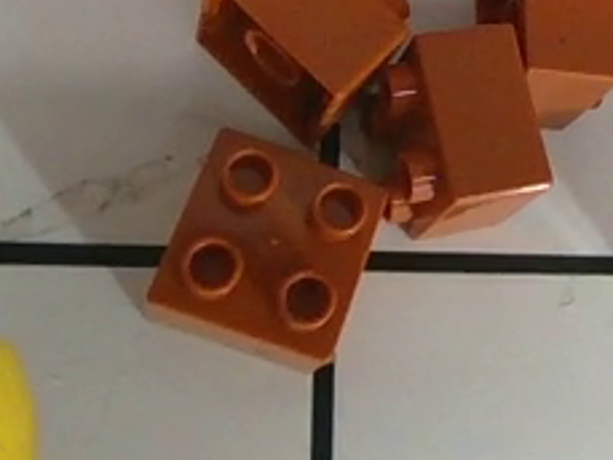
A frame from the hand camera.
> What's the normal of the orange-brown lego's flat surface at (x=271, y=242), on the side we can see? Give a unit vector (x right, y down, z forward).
x=0.14, y=-0.23, z=-0.96
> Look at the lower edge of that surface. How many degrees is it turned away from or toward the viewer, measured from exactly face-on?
13° toward
